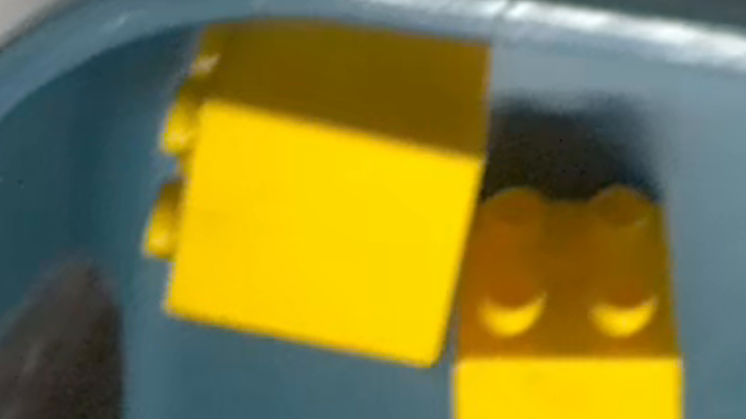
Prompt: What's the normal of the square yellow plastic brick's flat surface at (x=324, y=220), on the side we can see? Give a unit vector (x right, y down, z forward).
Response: [-0.10, 0.60, -0.79]

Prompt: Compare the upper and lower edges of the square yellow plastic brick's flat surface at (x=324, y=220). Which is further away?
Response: The lower edge

